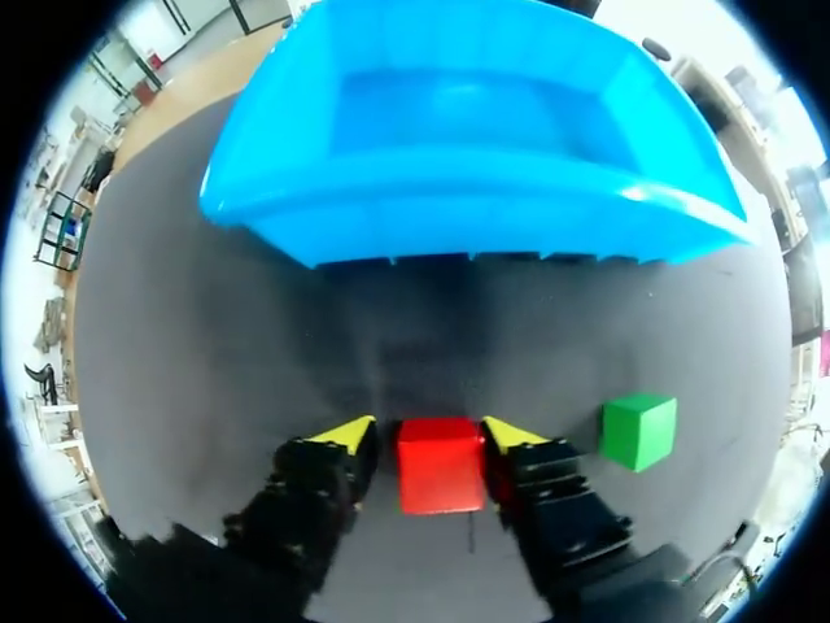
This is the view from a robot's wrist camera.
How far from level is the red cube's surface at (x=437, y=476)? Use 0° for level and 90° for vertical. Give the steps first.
Normal (right, down, forward): [0.01, -0.15, -0.99]
Up: [-0.02, -0.15, -0.99]
Result: 2°

